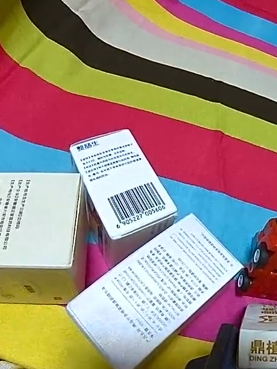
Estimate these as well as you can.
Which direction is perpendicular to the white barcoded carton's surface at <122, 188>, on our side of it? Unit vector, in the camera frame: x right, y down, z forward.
[0.09, -0.61, -0.79]
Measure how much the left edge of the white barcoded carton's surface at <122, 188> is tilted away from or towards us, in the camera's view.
3 degrees towards
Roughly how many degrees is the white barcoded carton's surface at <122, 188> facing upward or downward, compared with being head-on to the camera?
37 degrees up
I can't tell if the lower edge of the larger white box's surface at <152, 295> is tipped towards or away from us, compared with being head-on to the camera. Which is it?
towards
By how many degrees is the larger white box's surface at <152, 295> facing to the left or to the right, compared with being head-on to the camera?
5 degrees right
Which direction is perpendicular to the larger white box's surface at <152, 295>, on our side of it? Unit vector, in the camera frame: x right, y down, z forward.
[0.08, -0.61, -0.79]
